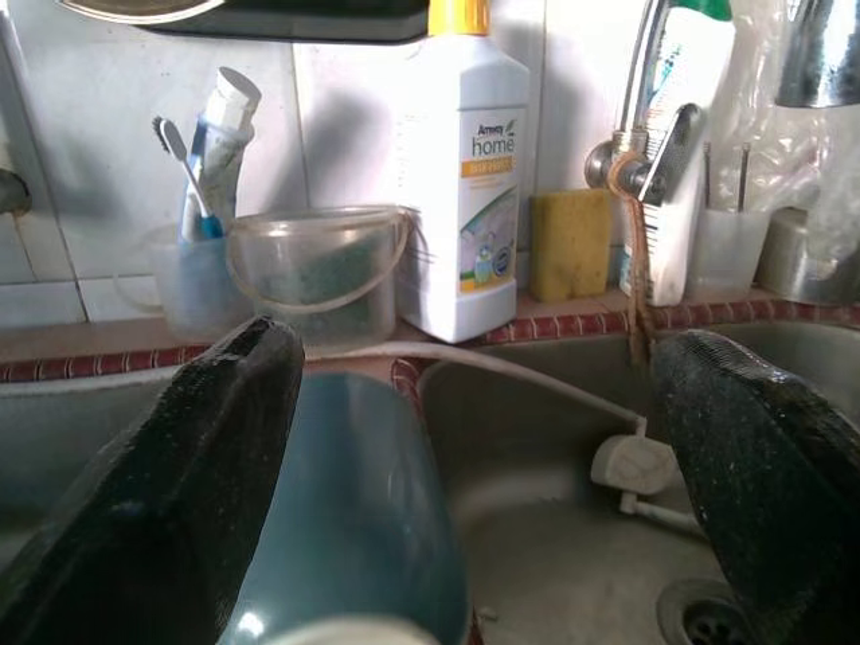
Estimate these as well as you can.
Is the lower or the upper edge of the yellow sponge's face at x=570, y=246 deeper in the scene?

The lower edge

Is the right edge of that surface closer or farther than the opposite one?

Farther

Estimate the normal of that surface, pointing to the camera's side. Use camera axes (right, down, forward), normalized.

x=0.21, y=0.34, z=-0.92

